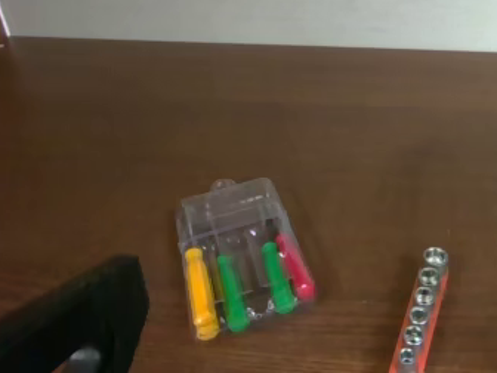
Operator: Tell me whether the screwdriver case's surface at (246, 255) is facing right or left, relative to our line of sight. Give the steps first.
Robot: Normal (right, down, forward): [-0.21, -0.74, -0.64]
Result: Left.
